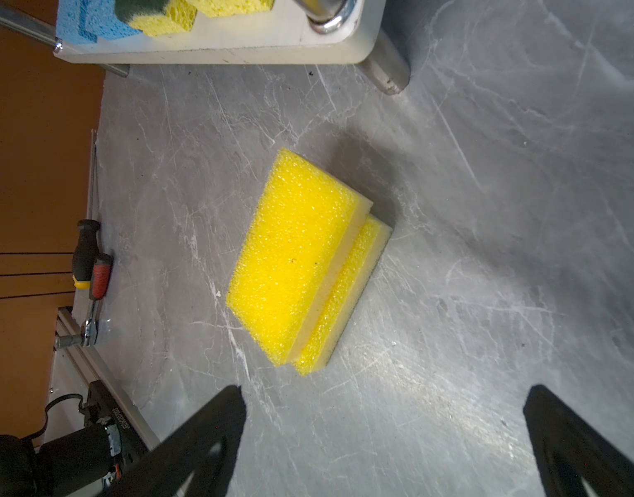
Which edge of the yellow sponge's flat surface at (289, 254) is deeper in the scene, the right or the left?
Left.
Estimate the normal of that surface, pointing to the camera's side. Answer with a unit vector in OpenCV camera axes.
[-0.67, 0.00, -0.75]
